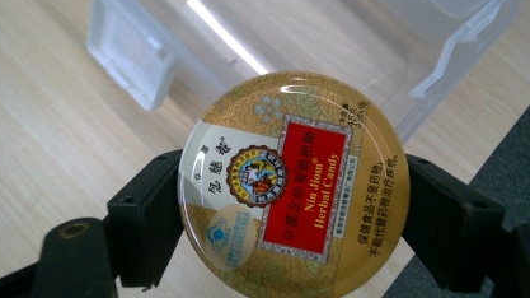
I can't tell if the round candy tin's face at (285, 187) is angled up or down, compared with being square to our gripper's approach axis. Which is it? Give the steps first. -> Normal (right, down, forward): x=0.00, y=-0.04, z=-1.00
Fingers: x=-0.02, y=-0.32, z=0.95
Result: Up.
